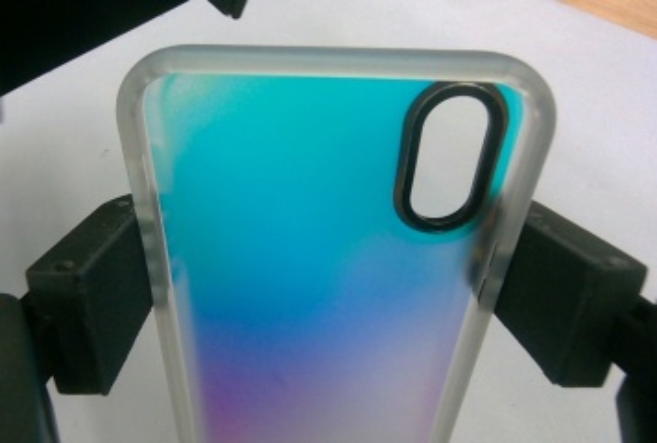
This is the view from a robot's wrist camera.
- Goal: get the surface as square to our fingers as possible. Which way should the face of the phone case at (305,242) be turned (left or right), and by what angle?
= Turn it 1° right.
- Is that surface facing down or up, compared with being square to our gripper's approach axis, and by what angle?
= 11° down.
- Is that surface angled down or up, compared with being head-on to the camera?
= Down.
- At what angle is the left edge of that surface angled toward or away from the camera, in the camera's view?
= 2° toward.
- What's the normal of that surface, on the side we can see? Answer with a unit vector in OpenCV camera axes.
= [0.08, 0.49, -0.87]
